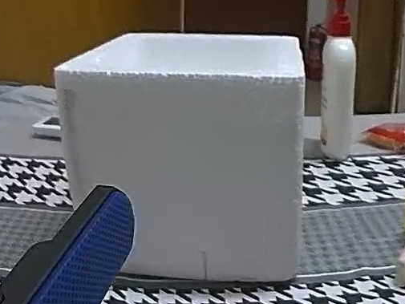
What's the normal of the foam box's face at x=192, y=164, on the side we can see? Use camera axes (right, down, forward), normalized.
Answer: x=-0.15, y=0.37, z=-0.92
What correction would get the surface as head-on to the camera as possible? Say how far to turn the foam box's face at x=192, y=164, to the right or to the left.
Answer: Turn it 11° to the right
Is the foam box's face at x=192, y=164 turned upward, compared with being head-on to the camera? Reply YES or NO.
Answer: NO
